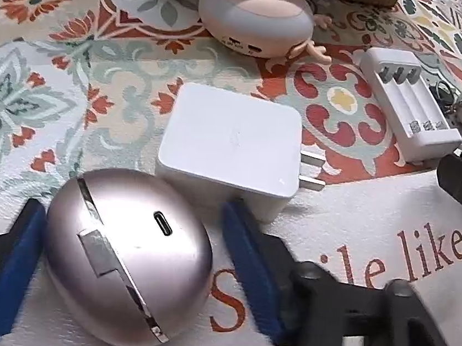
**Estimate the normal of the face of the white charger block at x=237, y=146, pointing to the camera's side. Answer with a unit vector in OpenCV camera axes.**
[0.22, -0.47, -0.86]

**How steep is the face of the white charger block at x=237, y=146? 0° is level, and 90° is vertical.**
1°

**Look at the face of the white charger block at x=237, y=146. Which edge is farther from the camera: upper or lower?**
upper

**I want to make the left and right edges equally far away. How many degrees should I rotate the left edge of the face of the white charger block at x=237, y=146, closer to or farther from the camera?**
turn it farther from the camera by 16°

